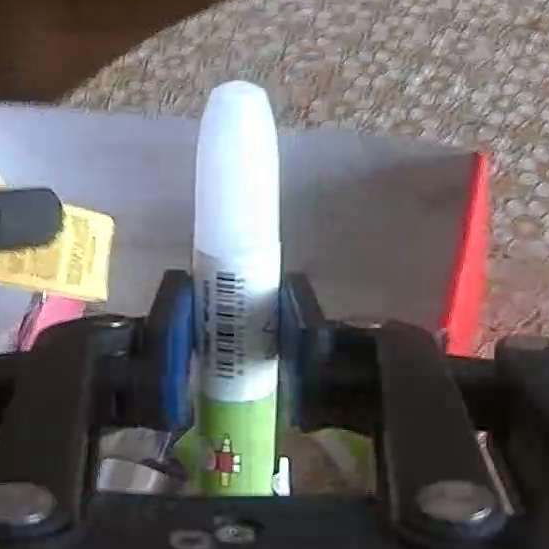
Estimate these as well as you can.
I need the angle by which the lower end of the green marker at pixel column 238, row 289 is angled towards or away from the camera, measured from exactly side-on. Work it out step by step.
Ends: lower column 240, row 495; upper column 235, row 82
Axis, upper to lower (right, down, forward): (0.01, 1.00, 0.04)
Result: away from the camera by 4°

